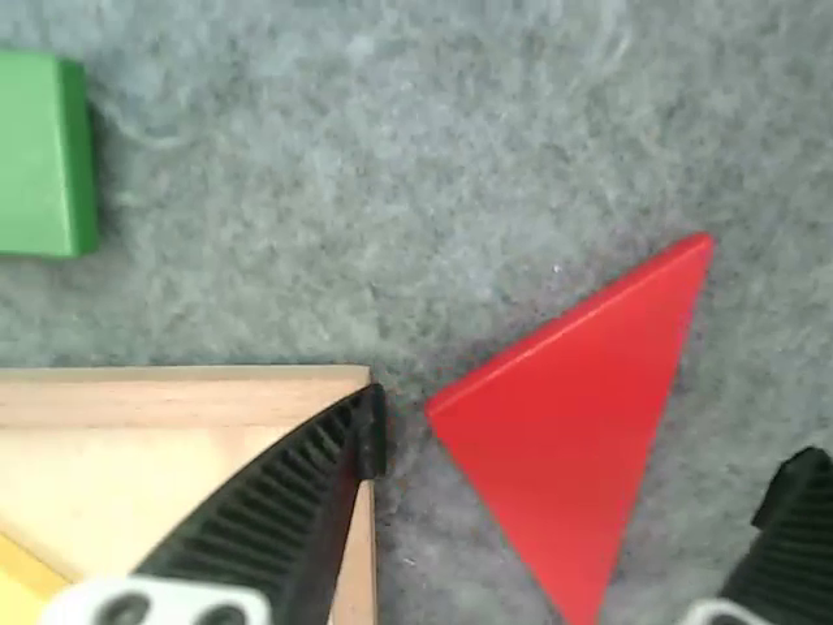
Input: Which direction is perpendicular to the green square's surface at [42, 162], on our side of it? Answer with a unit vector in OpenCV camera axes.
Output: x=0.06, y=0.27, z=-0.96
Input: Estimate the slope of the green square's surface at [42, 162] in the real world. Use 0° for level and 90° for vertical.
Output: 1 degree
